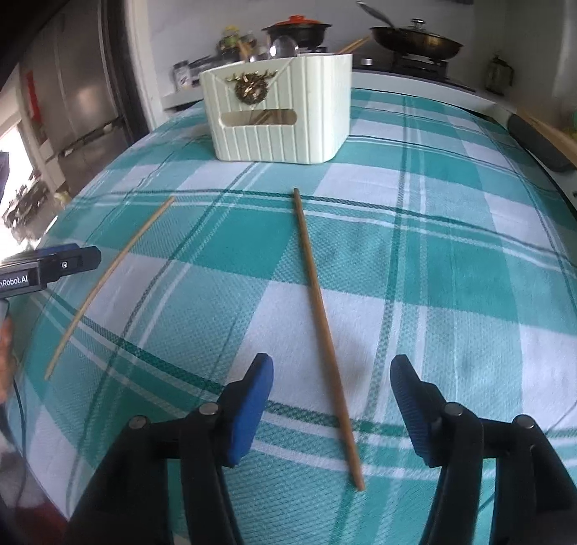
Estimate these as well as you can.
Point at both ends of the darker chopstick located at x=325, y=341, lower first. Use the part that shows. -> x=360, y=491 and x=295, y=188
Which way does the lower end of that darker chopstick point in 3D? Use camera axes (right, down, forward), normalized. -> [0.10, 0.77, -0.64]
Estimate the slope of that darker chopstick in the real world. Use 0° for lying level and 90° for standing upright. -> 0 degrees
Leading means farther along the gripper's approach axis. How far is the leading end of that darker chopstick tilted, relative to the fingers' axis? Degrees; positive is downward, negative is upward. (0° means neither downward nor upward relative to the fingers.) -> -40
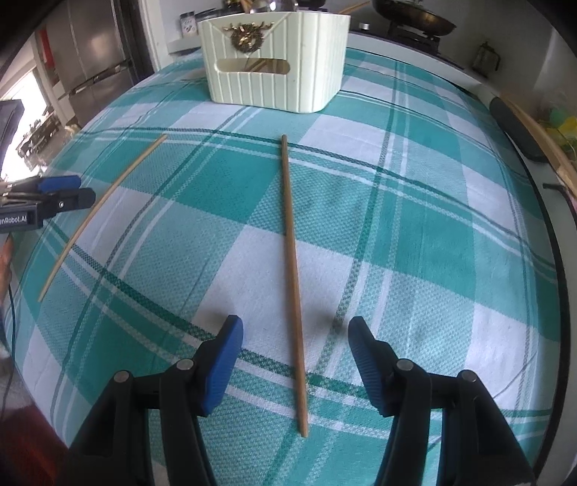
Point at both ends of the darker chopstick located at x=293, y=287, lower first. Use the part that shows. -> x=303, y=437 and x=283, y=134
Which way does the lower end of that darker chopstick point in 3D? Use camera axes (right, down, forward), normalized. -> [0.05, 0.87, -0.49]
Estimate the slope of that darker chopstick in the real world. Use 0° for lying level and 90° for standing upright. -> 0 degrees
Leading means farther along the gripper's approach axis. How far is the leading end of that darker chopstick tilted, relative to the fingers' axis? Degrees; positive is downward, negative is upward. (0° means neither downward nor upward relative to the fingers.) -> -50
